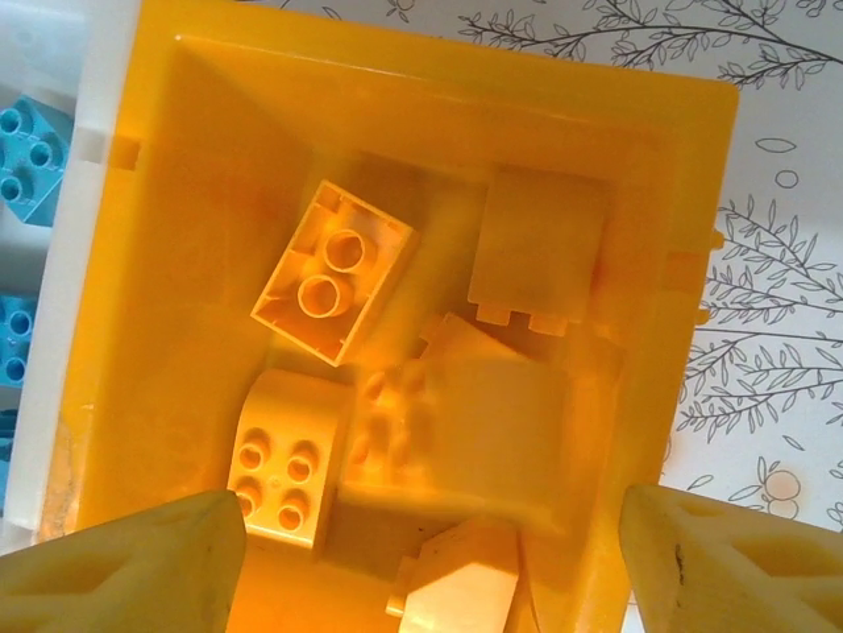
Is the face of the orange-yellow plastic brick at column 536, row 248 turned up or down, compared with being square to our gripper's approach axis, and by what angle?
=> up by 23°
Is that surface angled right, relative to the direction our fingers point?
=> no
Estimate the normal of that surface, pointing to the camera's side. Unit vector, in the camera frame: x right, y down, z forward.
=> (-0.17, 0.03, -0.98)
